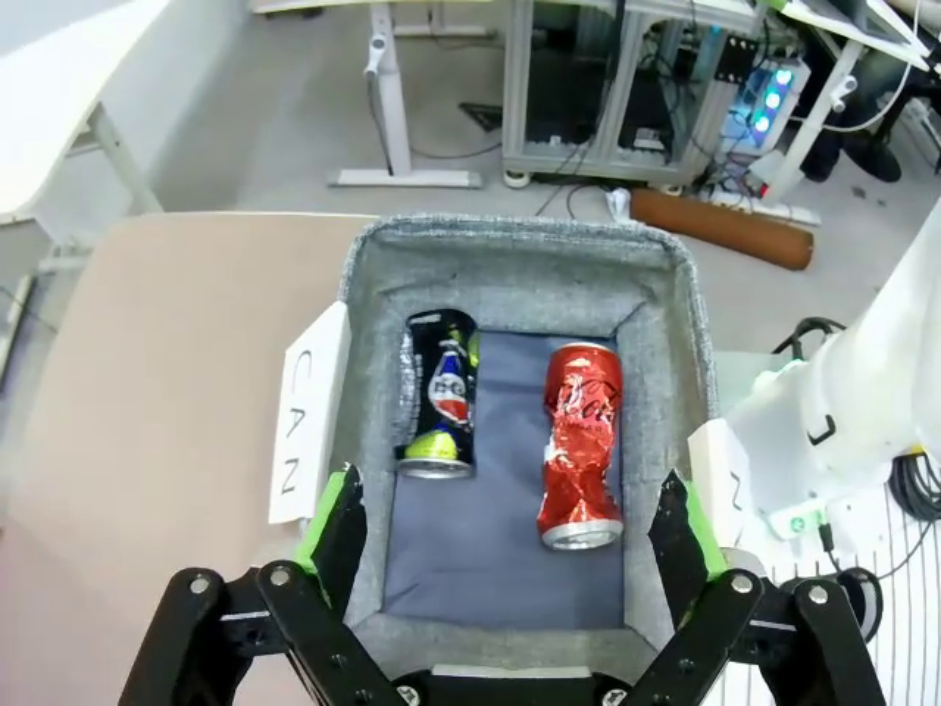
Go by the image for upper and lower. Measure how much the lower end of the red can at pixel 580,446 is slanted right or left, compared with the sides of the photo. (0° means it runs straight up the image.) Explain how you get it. Ends: lower 574,549; upper 584,343
Result: 3 degrees left
